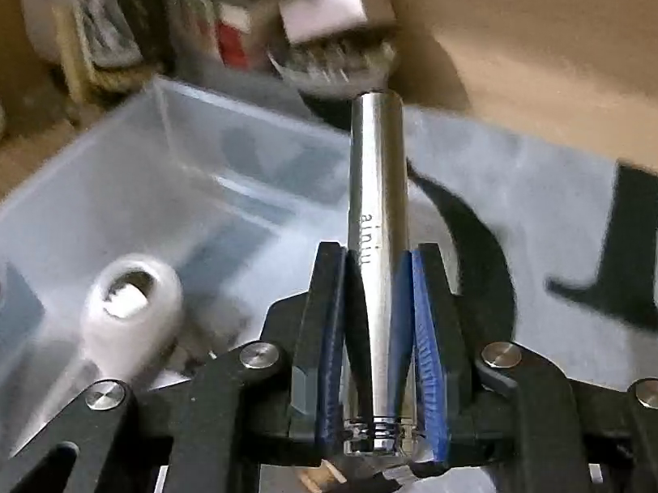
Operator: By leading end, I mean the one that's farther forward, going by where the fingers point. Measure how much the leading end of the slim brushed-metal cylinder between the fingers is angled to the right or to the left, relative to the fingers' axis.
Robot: 0 degrees
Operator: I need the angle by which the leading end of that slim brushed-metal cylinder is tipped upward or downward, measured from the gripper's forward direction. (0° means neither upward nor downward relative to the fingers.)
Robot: up by 30 degrees
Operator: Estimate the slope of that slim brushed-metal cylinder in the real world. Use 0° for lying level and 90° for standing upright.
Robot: 8 degrees
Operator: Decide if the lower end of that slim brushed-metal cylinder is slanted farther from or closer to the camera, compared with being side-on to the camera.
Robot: closer
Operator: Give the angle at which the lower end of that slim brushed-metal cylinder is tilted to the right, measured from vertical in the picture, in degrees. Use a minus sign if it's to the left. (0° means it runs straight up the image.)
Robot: 1
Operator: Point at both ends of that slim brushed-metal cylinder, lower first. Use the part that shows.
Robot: (381,454) and (376,91)
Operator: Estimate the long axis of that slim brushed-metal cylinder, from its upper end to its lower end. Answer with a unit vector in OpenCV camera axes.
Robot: x=-0.05, y=0.84, z=-0.54
